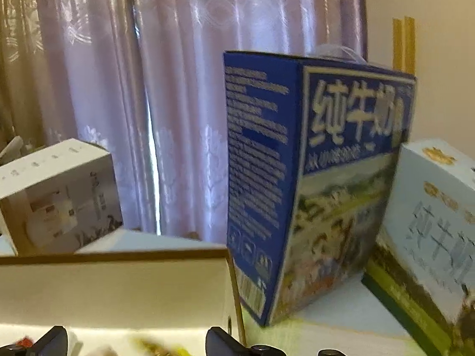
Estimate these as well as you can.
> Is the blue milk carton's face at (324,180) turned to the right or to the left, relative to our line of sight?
To the right.
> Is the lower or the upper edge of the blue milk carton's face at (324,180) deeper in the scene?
The lower edge.
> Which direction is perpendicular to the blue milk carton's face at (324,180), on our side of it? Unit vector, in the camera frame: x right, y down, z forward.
x=0.58, y=0.37, z=-0.73
